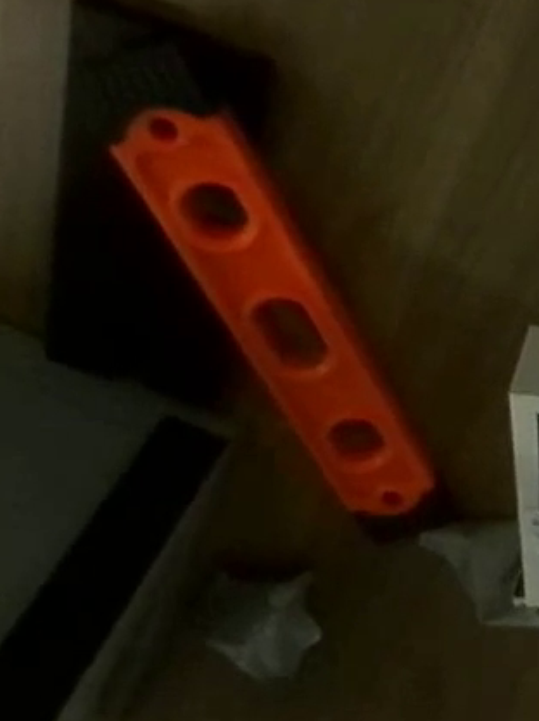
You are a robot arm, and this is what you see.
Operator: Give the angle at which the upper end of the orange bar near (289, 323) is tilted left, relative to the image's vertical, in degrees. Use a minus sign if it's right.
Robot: 31
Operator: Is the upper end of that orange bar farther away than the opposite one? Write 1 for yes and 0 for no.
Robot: 0
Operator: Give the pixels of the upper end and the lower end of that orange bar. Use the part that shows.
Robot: (158, 106) and (404, 515)
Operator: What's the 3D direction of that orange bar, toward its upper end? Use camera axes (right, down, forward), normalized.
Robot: (-0.44, -0.80, -0.41)
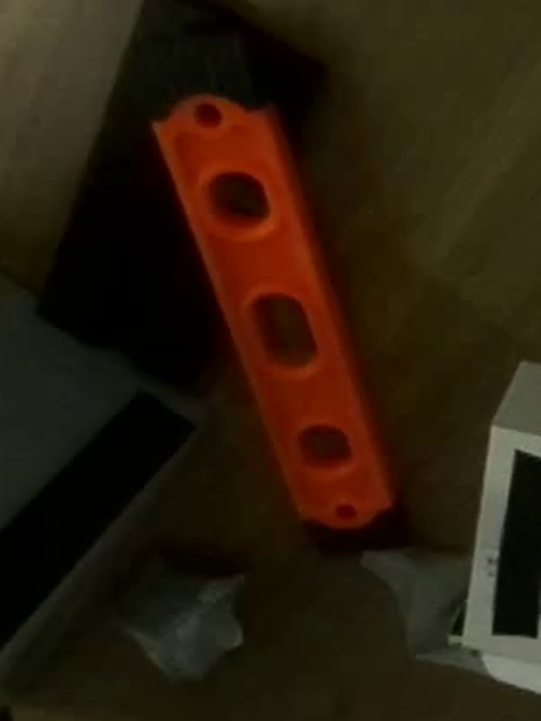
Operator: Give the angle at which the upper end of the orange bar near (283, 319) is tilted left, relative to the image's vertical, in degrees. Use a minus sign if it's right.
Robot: 19
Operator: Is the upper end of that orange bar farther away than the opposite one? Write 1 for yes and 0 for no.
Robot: 0
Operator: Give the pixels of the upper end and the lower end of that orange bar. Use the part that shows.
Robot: (204, 94) and (356, 529)
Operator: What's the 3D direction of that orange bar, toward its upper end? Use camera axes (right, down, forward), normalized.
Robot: (-0.28, -0.86, -0.43)
